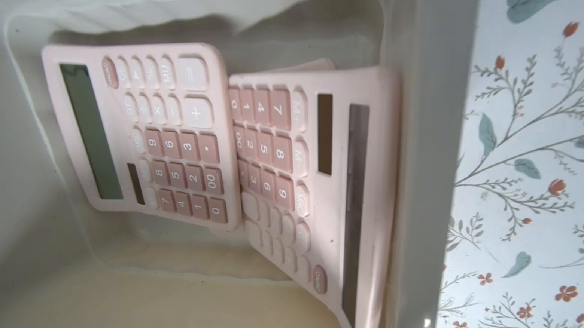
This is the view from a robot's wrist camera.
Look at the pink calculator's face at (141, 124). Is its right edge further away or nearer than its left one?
Nearer.
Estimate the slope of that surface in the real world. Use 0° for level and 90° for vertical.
3°.
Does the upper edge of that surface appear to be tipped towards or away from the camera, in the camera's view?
Towards the camera.
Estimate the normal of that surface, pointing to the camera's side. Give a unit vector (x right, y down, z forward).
[-0.39, 0.17, -0.90]
